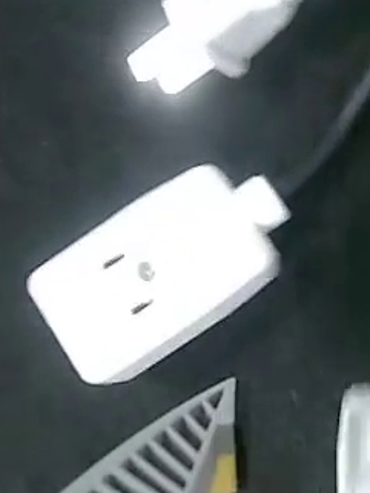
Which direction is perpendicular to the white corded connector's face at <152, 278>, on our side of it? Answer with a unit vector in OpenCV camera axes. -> (-0.23, -0.15, -0.96)
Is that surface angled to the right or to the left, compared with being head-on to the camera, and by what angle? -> Left by 16 degrees.
